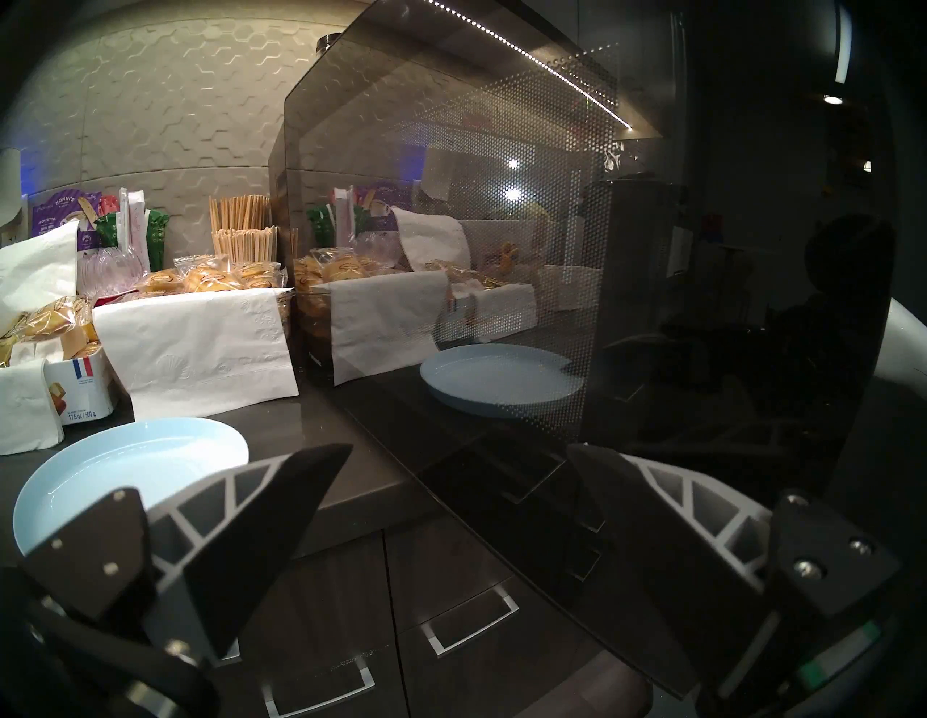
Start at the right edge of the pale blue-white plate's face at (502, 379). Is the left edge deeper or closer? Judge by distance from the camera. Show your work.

Normal (right, down, forward): [-0.75, 0.13, -0.65]
Result: Deeper

